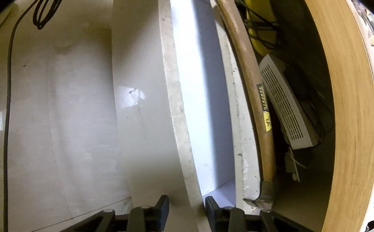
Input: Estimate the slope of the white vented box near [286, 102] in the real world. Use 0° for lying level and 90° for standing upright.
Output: 19 degrees
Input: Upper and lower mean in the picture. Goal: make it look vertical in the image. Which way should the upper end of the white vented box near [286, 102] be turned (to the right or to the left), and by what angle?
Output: turn it 23 degrees right
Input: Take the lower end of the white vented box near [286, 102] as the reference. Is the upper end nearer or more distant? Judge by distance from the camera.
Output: more distant
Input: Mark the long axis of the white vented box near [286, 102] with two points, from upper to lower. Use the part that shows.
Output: [263, 56] and [303, 149]
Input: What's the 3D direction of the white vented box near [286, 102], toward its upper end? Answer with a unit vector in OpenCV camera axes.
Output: x=-0.29, y=-0.90, z=0.32
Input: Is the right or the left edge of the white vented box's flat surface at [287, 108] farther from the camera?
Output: left
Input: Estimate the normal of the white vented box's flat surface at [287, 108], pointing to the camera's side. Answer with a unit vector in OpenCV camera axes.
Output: x=-0.88, y=0.12, z=-0.45
